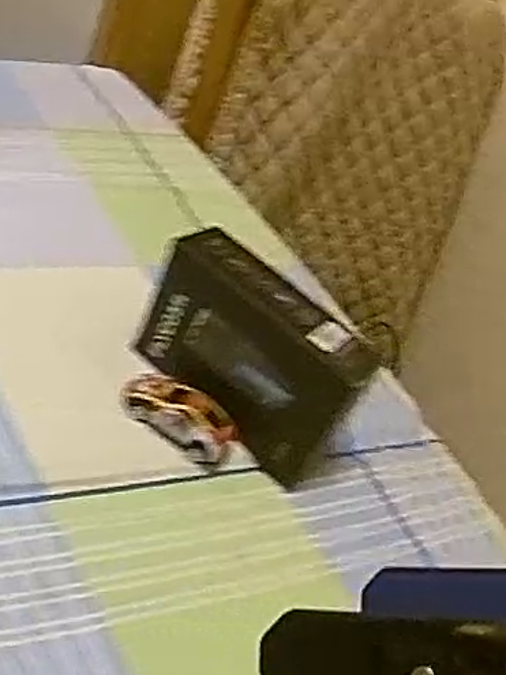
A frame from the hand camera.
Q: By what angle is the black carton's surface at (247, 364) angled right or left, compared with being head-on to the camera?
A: 31 deg left.
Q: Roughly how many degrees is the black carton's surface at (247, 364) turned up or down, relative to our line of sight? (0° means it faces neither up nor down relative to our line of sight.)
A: 19 deg down.
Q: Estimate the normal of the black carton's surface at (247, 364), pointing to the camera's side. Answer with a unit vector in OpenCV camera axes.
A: [-0.49, 0.26, -0.83]
